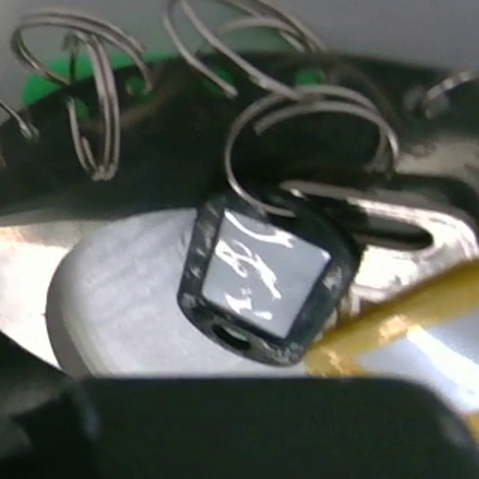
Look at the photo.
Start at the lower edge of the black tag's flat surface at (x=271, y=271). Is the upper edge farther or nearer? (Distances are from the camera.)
nearer

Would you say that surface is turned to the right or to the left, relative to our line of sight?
left

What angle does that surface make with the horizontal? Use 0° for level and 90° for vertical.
3°

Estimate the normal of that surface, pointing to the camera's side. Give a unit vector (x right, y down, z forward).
[-0.32, 0.60, -0.73]

